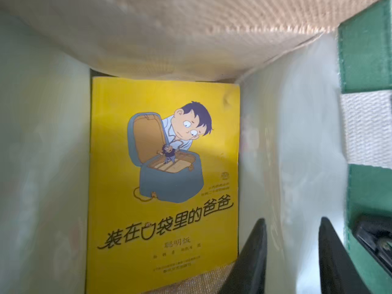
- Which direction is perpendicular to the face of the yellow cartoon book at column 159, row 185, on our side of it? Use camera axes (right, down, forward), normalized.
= (0.06, 0.10, -0.99)
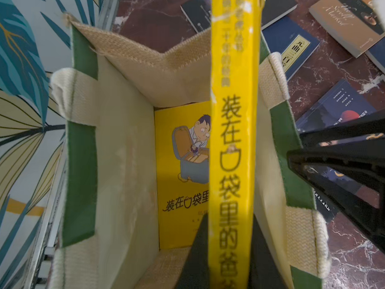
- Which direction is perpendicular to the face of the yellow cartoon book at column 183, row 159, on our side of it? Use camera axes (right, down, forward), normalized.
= (-0.18, -0.10, -0.98)
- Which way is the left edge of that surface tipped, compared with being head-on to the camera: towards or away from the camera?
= Away.
